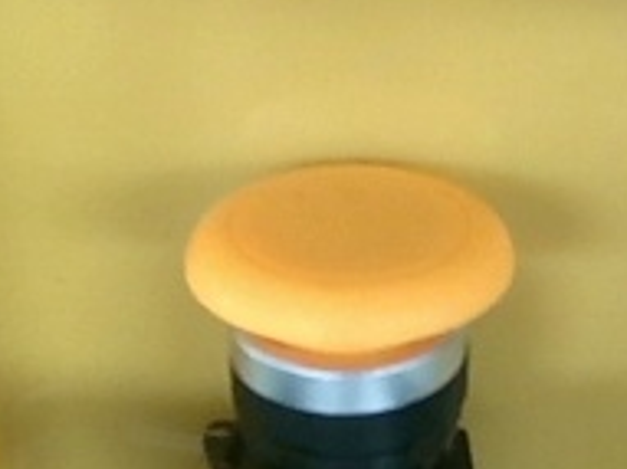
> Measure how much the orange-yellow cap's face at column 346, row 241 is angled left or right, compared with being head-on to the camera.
0°.
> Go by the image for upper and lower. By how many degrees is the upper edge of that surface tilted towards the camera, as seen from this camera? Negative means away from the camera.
-56
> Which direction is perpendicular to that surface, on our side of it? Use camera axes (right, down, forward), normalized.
[-0.02, -0.83, -0.56]
